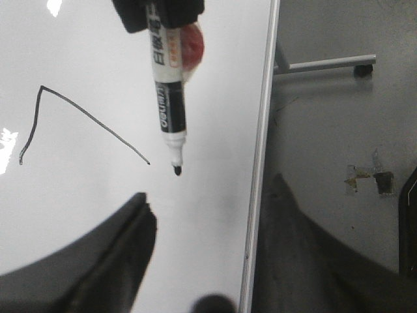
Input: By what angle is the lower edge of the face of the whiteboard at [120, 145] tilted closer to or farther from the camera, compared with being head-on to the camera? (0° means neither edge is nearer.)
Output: 10 degrees closer
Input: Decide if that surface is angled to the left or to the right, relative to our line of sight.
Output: Right
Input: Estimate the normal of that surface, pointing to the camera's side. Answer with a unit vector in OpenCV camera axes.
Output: [0.48, -0.14, -0.87]
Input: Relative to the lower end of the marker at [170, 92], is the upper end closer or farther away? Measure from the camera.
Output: Closer
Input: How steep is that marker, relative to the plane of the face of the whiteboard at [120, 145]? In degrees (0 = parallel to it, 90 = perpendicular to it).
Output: 30 degrees
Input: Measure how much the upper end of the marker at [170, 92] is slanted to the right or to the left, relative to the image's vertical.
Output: 7 degrees left
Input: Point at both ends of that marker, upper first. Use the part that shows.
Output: [159, 2] and [179, 174]
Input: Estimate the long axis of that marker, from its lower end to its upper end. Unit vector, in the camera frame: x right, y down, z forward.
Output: [-0.06, -0.88, -0.47]
